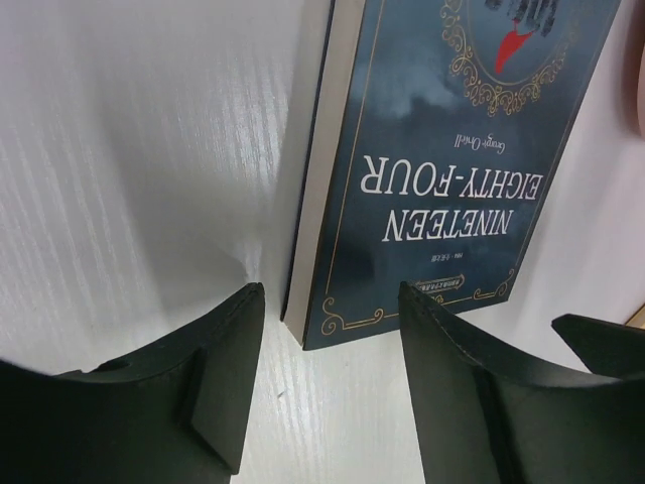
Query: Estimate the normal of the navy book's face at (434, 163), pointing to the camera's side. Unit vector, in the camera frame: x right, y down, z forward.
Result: x=0.53, y=0.38, z=-0.76
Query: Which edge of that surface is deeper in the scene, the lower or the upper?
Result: lower
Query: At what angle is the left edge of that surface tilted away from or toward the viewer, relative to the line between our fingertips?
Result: toward by 34°
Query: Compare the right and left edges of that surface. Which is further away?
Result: right
